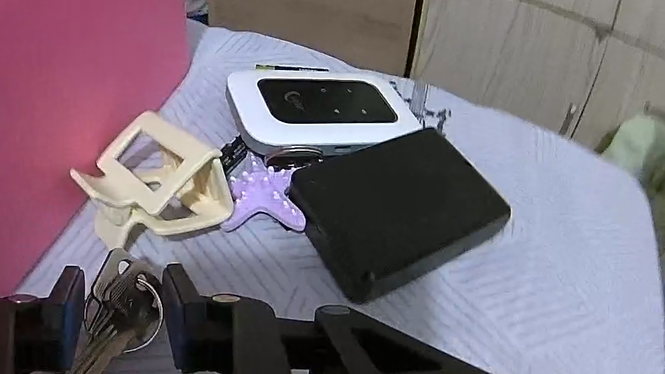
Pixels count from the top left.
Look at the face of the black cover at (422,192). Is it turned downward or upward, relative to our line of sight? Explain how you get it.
Normal (right, down, forward): x=0.20, y=-0.65, z=-0.73
Result: upward

